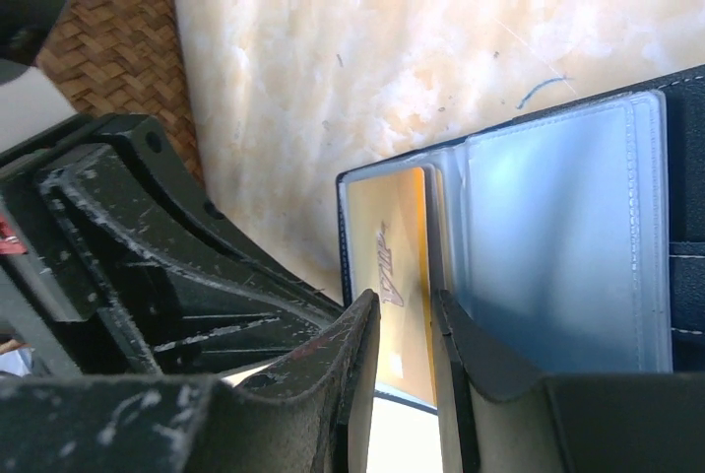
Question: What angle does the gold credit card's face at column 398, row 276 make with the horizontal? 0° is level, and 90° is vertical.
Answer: 14 degrees

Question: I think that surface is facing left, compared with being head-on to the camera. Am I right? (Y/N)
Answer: Y

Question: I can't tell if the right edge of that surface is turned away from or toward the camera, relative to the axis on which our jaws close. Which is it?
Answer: toward the camera

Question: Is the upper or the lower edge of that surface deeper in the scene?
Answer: the lower edge

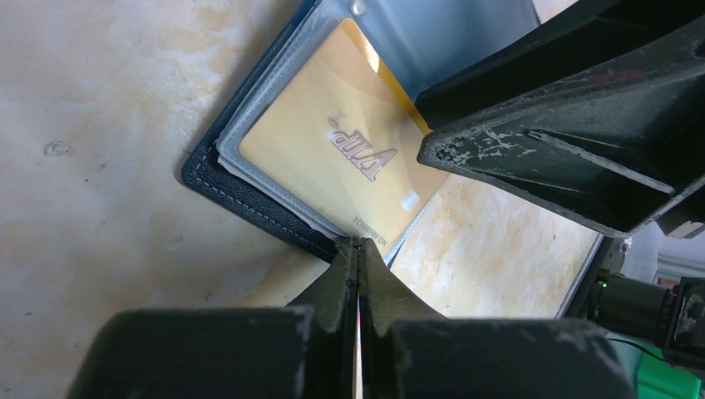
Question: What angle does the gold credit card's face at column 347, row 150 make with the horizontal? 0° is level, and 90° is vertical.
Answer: 12 degrees

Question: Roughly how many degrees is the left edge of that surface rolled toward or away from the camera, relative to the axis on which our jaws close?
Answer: toward the camera by 33 degrees

